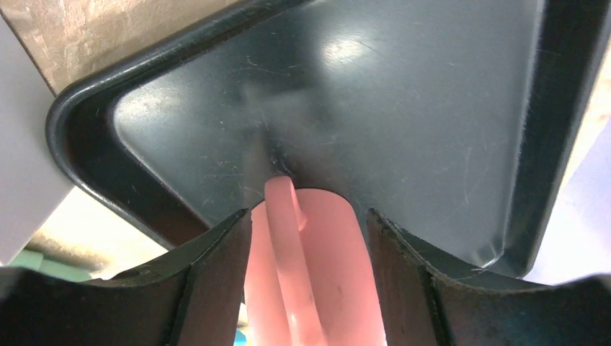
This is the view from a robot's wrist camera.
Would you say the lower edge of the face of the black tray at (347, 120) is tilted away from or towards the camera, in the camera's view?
Away from the camera.
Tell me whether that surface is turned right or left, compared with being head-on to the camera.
Right.
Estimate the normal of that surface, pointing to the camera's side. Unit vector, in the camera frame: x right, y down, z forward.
[0.16, 0.68, -0.72]
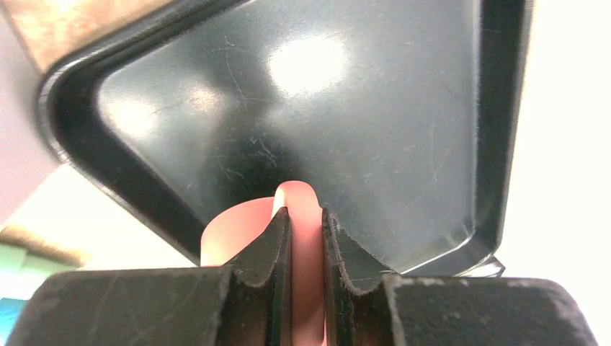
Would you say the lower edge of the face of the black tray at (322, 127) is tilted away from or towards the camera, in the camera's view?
Away from the camera.
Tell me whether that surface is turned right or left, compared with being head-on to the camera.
Right.
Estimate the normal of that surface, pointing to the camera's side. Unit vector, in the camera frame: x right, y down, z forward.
[0.25, 0.62, -0.74]
